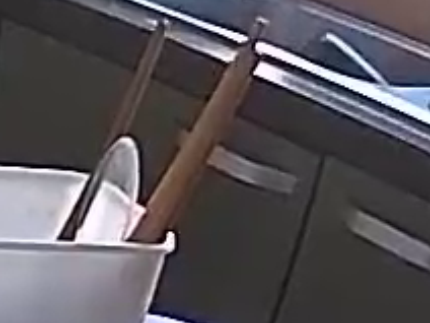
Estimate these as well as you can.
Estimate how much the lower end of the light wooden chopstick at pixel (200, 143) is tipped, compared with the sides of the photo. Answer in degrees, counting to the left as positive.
29
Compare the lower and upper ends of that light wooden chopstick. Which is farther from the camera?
The upper end.
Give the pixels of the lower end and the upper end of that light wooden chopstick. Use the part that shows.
(140, 246) and (258, 37)
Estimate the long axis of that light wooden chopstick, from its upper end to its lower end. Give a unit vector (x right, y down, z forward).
(-0.51, 0.85, -0.13)
